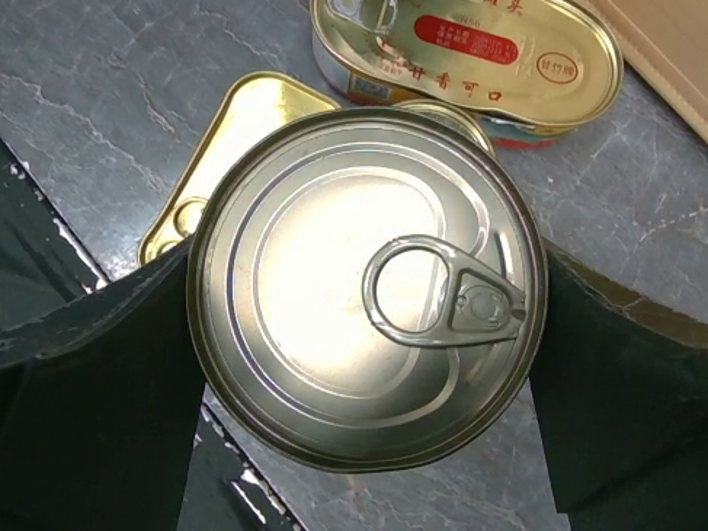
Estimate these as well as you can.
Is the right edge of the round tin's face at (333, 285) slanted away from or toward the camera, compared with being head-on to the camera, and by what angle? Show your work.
Normal (right, down, forward): [-0.04, -0.13, -0.99]
Result: toward by 4°
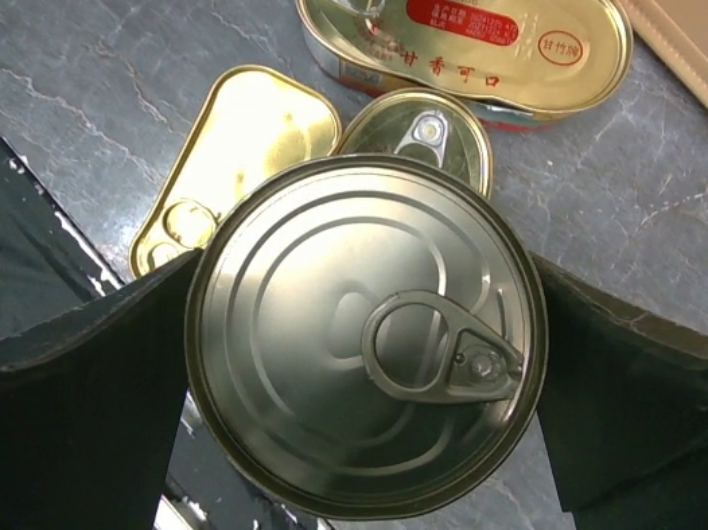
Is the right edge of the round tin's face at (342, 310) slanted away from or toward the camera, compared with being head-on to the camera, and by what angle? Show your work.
Normal (right, down, forward): [-0.03, -0.01, -1.00]
Result: toward by 3°
